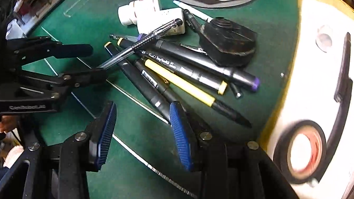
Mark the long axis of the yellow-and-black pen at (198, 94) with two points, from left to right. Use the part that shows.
(145, 61) and (251, 126)
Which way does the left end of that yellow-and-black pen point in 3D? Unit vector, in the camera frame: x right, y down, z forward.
x=-0.81, y=-0.54, z=0.23
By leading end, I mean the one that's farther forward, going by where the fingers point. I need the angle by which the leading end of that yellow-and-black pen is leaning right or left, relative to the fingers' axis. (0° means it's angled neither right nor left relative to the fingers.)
left by 50°
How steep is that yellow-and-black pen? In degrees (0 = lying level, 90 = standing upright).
5°
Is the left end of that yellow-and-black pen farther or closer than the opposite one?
farther
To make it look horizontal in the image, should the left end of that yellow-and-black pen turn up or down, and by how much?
turn it down by 32°
